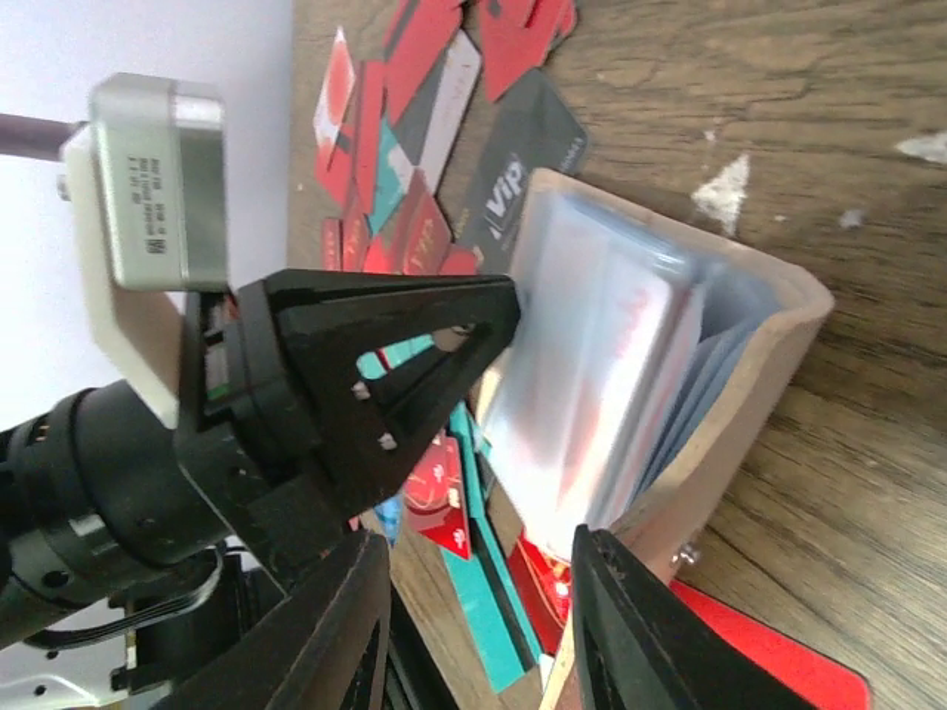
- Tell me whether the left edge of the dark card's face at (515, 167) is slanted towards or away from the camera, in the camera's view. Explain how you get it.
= Normal (right, down, forward): (-0.88, 0.06, -0.48)
Result: Away from the camera
